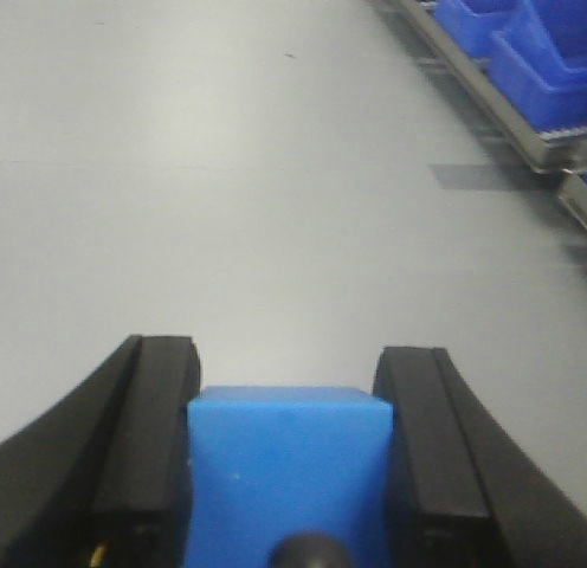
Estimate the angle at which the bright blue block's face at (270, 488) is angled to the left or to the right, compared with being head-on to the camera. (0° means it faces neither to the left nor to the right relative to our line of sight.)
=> To the right by 7°.
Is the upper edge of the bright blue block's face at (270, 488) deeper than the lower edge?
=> No.
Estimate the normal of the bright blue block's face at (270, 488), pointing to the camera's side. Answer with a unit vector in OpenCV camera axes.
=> (0.15, 0.10, -0.98)
